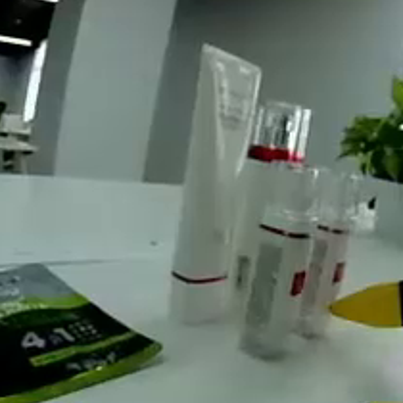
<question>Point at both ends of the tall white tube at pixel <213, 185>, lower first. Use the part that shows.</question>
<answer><192, 322> and <234, 49></answer>
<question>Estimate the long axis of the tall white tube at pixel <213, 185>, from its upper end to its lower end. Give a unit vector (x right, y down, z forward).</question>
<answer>[-0.15, 0.98, 0.12]</answer>
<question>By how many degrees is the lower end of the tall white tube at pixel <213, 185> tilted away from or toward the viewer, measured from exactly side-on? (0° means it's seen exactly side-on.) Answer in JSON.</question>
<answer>{"direction": "away", "degrees": 5}</answer>
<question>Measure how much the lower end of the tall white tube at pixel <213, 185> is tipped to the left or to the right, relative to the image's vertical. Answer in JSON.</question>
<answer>{"direction": "left", "degrees": 9}</answer>
